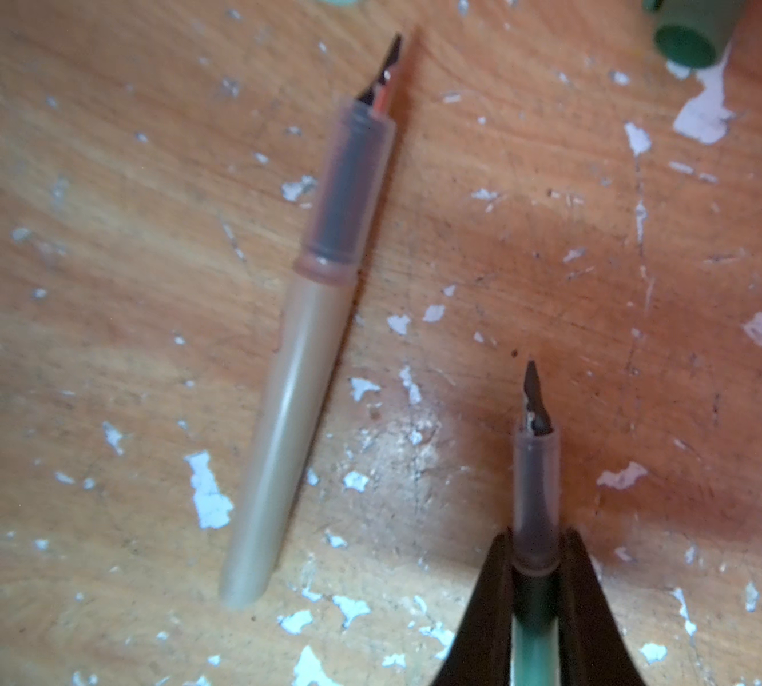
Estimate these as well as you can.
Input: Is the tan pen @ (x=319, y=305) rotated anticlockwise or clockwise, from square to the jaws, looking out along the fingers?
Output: clockwise
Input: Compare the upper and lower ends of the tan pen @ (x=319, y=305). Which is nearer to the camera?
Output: upper
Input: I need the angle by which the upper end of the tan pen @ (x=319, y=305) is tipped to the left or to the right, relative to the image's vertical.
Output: 15° right
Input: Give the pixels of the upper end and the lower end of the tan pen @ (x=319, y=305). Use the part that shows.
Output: (x=392, y=31) and (x=238, y=607)
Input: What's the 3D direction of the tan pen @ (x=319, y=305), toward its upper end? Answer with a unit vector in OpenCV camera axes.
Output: (0.27, -0.89, -0.36)
